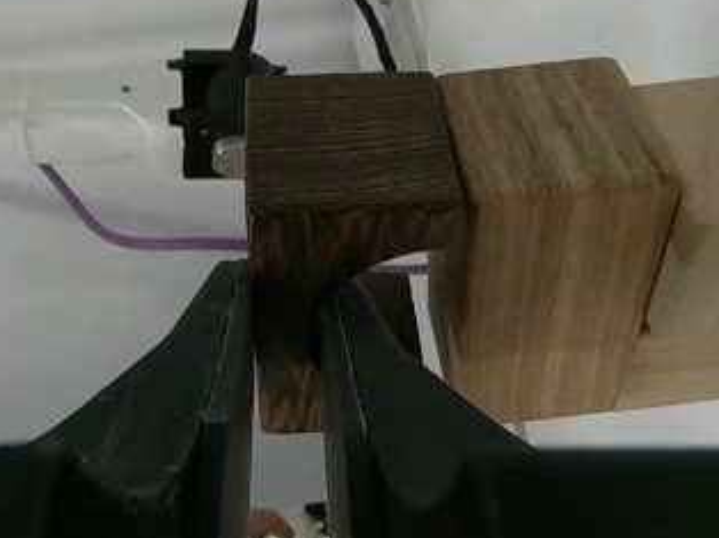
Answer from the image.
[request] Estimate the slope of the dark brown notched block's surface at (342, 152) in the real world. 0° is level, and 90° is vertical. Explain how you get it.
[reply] Normal (right, down, forward): x=0.01, y=-0.63, z=-0.77
Up: x=-0.99, y=0.12, z=-0.07
Result: 88 deg
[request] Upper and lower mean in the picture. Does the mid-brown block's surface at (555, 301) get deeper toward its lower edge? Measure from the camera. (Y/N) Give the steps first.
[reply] Normal (right, down, forward): x=0.13, y=0.75, z=-0.65
Result: Y
